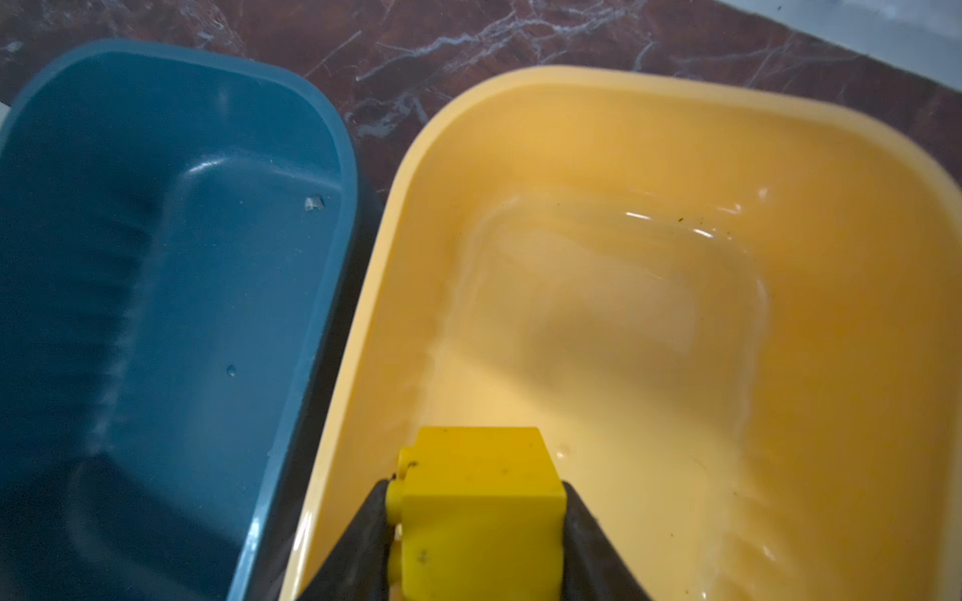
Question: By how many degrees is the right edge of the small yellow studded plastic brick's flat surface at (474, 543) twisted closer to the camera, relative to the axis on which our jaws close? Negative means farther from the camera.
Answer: 1

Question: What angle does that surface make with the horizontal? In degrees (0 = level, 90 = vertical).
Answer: 13 degrees

